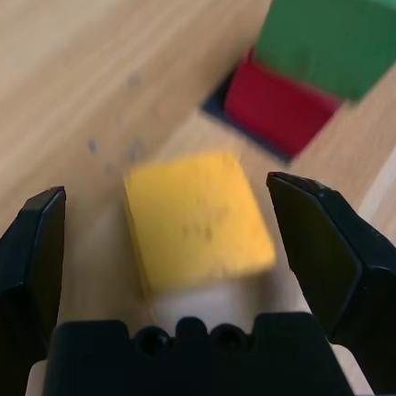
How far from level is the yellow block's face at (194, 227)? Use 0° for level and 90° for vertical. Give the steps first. Normal (right, down, forward): x=0.17, y=-0.39, z=-0.90
Up: x=0.15, y=-0.37, z=-0.91
Result: 1°.
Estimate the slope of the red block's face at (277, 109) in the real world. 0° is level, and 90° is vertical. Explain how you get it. Normal (right, down, forward): x=-0.56, y=0.72, z=-0.40
Up: x=0.15, y=-0.37, z=-0.91
Result: 89°.
